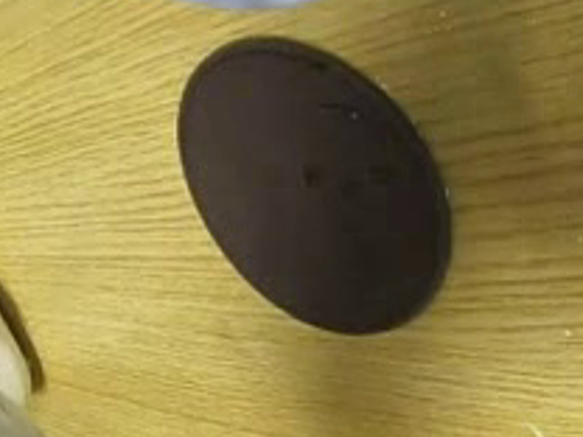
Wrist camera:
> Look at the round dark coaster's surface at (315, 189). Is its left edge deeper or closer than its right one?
Deeper.
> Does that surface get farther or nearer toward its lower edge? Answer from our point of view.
Farther.
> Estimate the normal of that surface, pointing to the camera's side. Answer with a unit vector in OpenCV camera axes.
x=-0.59, y=0.41, z=-0.70
